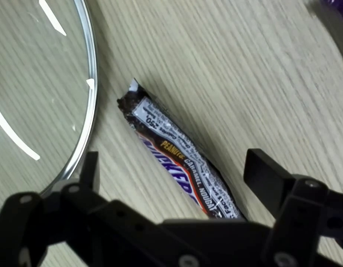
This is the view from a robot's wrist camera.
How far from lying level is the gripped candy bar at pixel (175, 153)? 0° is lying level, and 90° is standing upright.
0 degrees
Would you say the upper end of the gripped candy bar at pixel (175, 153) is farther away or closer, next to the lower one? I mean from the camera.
closer
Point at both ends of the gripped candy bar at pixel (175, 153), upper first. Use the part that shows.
(121, 89) and (236, 224)
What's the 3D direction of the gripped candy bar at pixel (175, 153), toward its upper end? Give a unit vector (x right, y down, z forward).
[-0.63, -0.76, -0.17]
